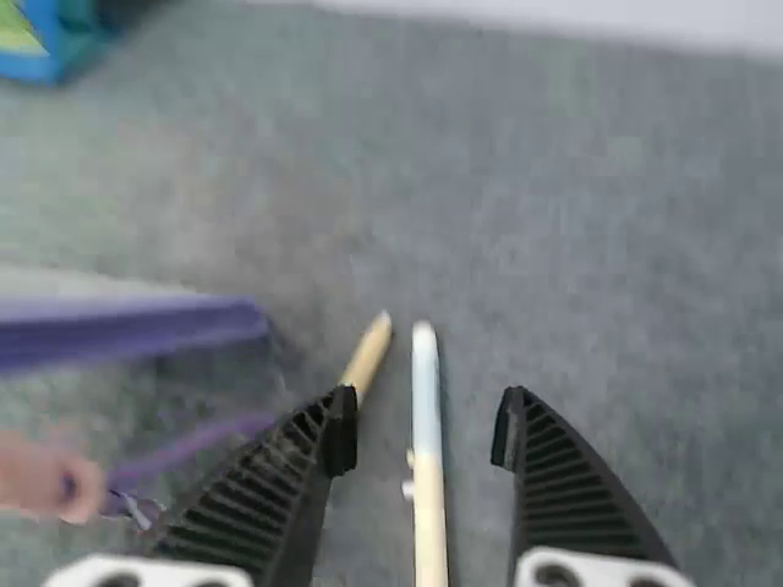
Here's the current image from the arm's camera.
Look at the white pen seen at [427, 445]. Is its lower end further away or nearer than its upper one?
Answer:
nearer
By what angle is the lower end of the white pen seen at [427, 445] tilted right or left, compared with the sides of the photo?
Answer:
1° right
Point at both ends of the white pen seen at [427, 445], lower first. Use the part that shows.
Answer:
[430, 586] and [424, 322]
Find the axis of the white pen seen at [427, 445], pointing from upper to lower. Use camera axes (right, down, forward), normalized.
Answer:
(-0.01, 0.84, -0.54)
